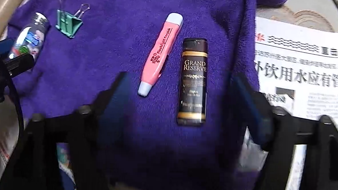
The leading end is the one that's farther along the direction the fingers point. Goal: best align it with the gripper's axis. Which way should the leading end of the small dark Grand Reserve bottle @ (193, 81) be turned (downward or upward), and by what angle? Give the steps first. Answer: Ends: upper (193, 38); lower (191, 125)
Axis, lower to upper (right, down, forward): [0.07, -0.98, 0.19]
Fingers: [0.06, -0.59, 0.81]
Result: Turn it down by 42°.
